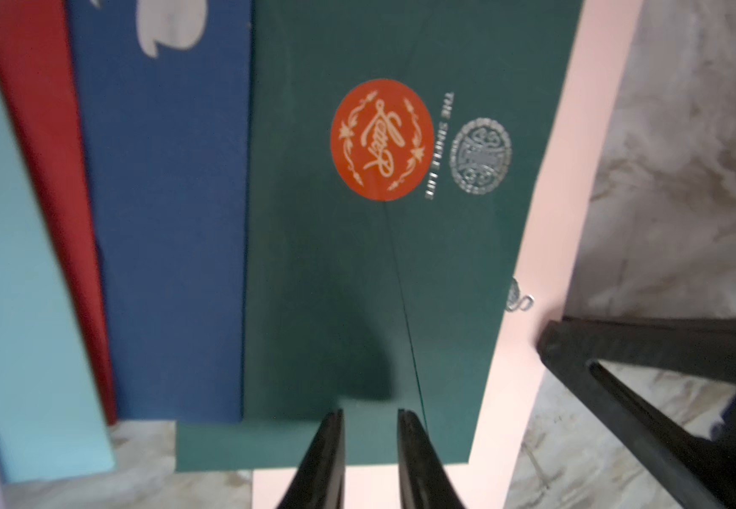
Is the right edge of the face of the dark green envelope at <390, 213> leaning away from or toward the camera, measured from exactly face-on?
away
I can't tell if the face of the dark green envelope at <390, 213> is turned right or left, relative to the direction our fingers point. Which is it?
right
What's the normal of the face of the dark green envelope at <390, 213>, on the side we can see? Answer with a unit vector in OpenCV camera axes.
[0.18, 0.23, -0.96]
